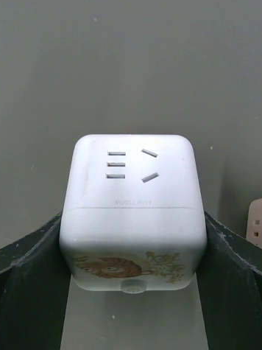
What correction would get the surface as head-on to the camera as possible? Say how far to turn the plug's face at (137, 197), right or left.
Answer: turn it left by 2°
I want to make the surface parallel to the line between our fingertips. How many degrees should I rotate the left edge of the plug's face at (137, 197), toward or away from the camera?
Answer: turn it away from the camera by 1°
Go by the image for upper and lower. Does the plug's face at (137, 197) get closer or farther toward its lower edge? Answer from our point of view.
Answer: closer
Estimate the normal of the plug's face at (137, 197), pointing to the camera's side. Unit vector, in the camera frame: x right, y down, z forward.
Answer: (0.01, -0.56, -0.83)
